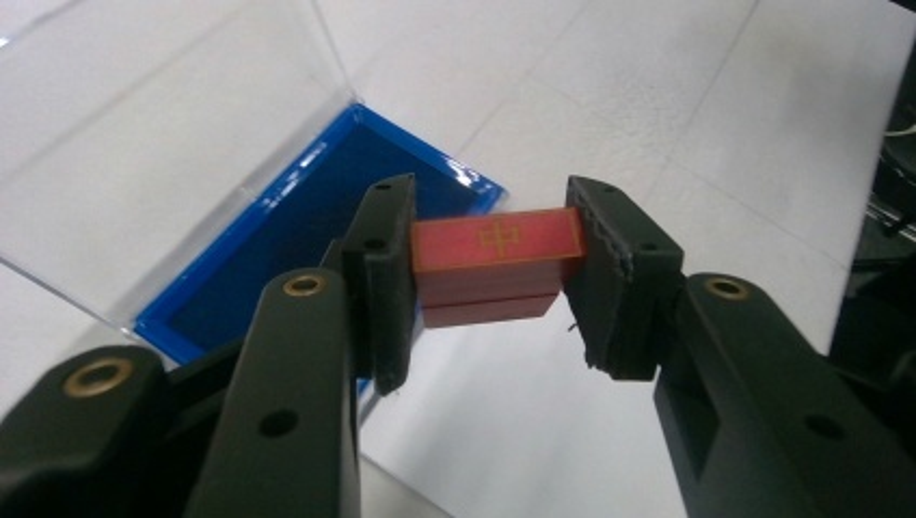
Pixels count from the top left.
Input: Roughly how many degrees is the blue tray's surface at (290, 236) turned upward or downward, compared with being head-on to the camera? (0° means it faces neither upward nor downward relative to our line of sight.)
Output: upward by 27°
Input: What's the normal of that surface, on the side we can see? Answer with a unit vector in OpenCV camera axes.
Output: x=0.14, y=-0.41, z=-0.90
